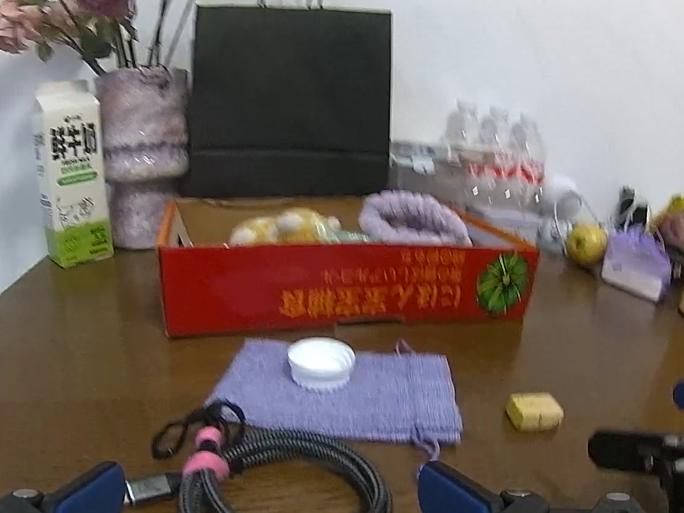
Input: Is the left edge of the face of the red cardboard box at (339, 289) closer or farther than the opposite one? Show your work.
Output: Normal (right, down, forward): [0.29, 0.32, -0.90]
Result: closer
